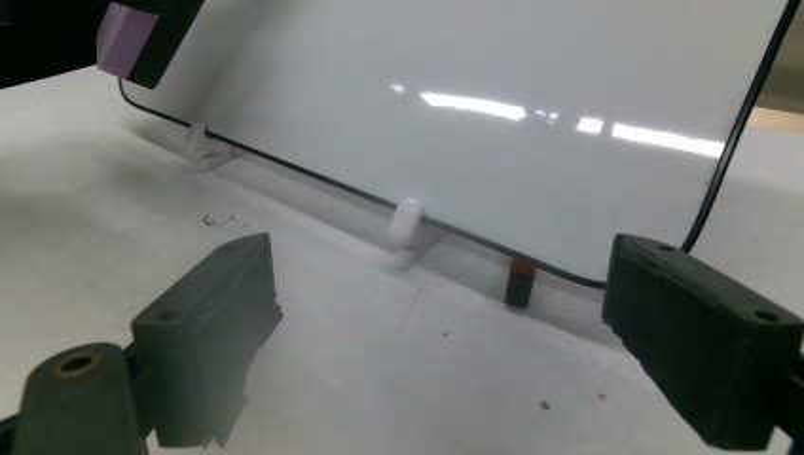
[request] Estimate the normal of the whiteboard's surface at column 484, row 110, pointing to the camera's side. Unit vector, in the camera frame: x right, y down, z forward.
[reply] [-0.44, -0.09, -0.89]
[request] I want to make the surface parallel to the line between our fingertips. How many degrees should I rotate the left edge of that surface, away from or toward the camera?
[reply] turn it toward the camera by 27 degrees
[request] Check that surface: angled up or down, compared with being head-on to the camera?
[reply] up
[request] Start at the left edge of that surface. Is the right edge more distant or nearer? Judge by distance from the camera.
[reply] nearer
